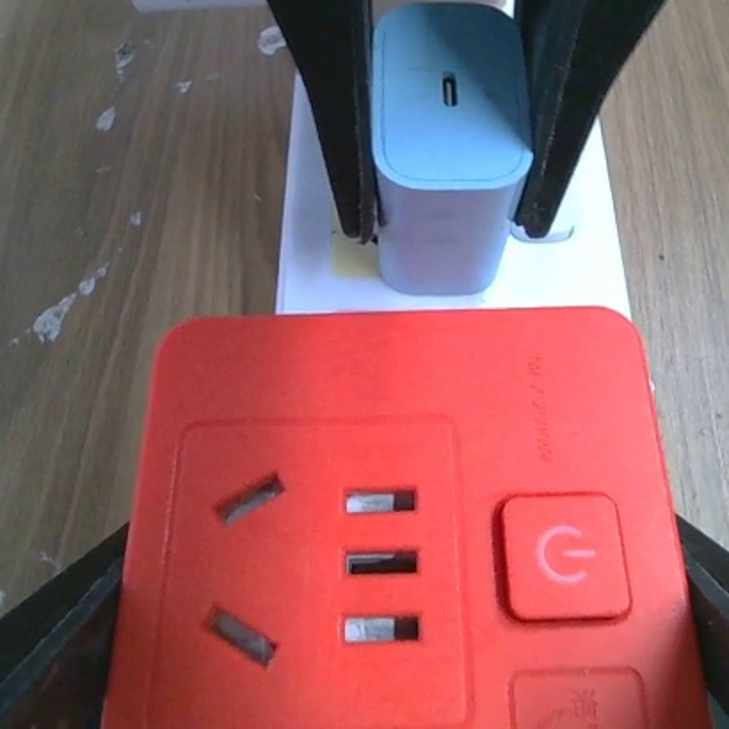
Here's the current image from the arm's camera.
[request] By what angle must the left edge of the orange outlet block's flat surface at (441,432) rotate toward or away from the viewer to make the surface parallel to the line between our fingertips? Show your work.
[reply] Normal (right, down, forward): x=-0.07, y=-0.33, z=-0.94
Line between the fingertips: x=1.00, y=-0.01, z=-0.07
Result: 0 deg
